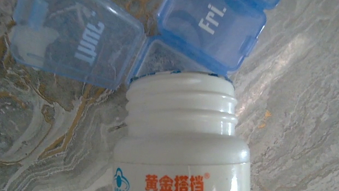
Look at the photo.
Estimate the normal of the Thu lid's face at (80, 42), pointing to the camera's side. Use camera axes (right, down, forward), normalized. (0.08, 0.20, -0.98)
